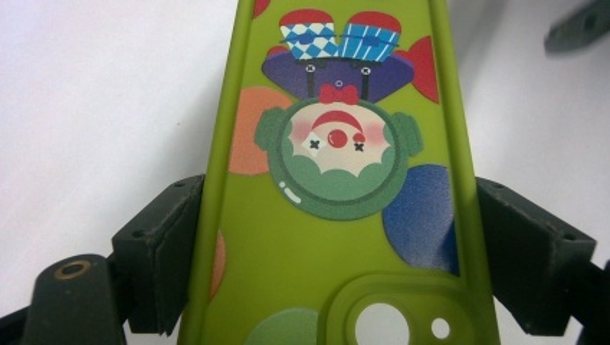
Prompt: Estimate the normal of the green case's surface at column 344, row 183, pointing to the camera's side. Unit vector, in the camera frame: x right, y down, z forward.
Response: (-0.02, -0.35, -0.94)

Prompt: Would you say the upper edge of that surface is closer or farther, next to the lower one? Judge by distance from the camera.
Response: farther

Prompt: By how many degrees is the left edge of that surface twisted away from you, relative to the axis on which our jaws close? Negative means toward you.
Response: 1

